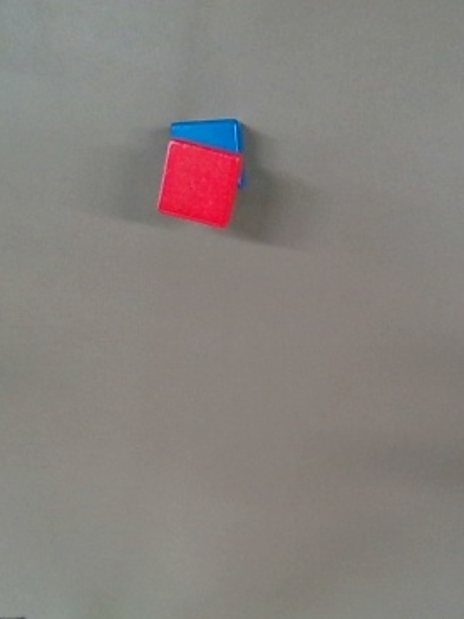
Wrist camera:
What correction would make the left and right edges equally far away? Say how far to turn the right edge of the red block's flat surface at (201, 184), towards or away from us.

turn it away from us by 8°

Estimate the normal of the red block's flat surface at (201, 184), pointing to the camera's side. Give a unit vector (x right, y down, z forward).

(-0.09, 0.24, -0.97)

